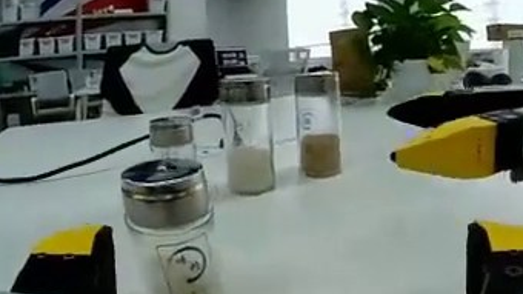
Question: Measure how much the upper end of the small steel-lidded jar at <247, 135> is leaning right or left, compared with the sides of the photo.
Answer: Left by 6°

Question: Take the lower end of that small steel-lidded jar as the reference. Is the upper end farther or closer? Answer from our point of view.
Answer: Closer

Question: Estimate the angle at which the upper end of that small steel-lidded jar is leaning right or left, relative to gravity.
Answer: Left by 2°

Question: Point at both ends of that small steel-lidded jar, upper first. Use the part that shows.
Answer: <242, 76> and <254, 193>

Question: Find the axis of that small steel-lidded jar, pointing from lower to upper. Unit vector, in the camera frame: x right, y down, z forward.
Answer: x=-0.09, y=-0.96, z=-0.26

